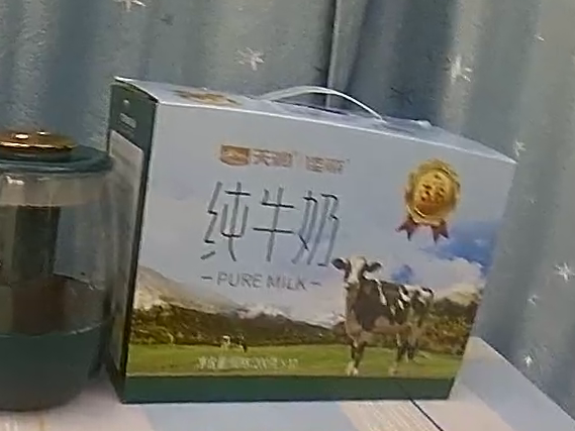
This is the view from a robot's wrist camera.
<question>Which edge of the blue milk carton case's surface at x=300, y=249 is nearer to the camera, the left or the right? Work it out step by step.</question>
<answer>Normal (right, down, forward): x=0.40, y=0.26, z=-0.88
Result: left</answer>
